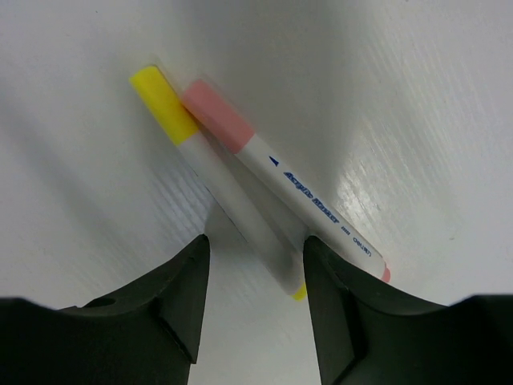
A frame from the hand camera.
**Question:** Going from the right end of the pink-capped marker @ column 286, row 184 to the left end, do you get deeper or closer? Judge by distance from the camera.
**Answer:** closer

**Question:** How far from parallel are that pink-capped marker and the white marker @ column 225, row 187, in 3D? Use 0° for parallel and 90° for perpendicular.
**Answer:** 12°

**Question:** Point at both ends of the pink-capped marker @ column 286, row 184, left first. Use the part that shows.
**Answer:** column 187, row 89 and column 388, row 281

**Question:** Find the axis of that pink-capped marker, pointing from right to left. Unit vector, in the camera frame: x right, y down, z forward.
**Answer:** x=-0.72, y=-0.66, z=-0.22

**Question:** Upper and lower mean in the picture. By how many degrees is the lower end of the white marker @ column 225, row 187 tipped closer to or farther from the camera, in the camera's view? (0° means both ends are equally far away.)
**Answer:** 15° farther

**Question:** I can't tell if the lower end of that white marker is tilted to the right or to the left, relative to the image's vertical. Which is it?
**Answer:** right

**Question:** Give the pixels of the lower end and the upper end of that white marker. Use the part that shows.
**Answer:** column 306, row 295 and column 138, row 71

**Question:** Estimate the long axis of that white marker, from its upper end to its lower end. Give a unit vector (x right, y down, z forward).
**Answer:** x=0.56, y=0.78, z=0.28

